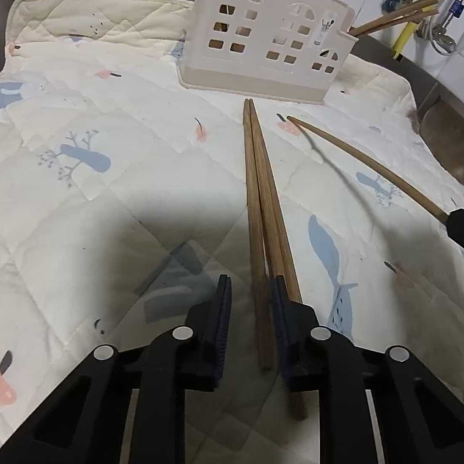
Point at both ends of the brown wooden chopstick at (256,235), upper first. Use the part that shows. (245,100) and (266,369)
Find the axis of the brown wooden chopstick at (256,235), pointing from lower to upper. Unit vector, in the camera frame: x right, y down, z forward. [-0.01, -0.84, 0.55]
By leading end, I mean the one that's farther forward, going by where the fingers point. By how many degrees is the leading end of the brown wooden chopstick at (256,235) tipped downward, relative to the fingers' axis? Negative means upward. -39
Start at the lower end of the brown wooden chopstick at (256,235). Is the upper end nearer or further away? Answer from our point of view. Further away.
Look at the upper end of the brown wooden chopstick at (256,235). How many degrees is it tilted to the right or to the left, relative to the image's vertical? 4 deg left.
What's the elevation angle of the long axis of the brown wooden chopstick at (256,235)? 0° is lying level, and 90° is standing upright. 0 deg.
